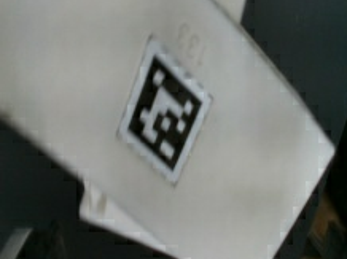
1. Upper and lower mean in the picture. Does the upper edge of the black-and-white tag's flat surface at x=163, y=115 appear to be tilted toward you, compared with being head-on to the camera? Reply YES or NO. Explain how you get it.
Normal (right, down, forward): x=0.00, y=0.46, z=-0.89
Result: YES
